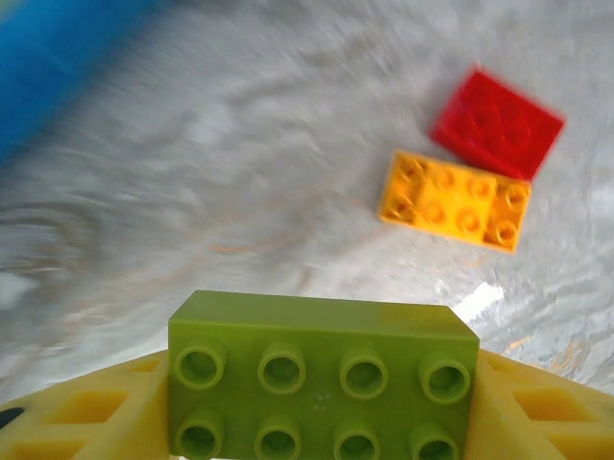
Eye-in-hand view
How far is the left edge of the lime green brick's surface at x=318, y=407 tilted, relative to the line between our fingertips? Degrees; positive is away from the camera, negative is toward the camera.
0
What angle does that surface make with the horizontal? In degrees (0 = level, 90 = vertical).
5°
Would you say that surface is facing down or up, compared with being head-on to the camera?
down
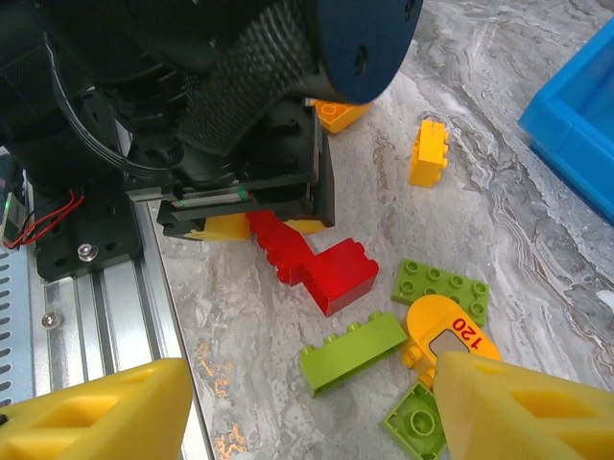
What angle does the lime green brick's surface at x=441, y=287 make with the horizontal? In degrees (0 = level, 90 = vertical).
2°
